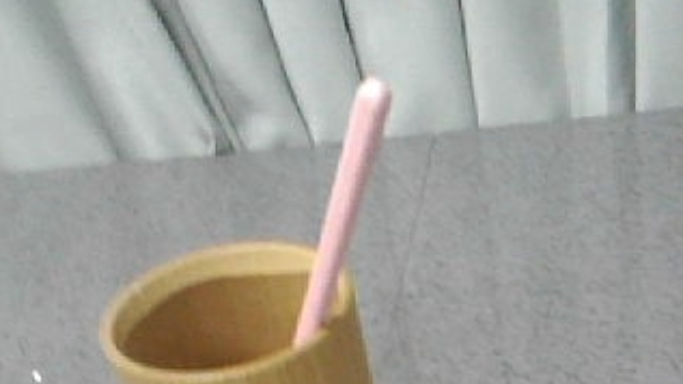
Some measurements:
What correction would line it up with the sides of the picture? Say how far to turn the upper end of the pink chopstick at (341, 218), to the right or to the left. turn it 15° to the left
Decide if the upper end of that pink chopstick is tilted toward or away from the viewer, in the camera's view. toward the viewer
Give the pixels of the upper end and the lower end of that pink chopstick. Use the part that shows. (379, 79) and (305, 349)
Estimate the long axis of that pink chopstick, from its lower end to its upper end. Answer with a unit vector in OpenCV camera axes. [0.21, -0.74, -0.64]
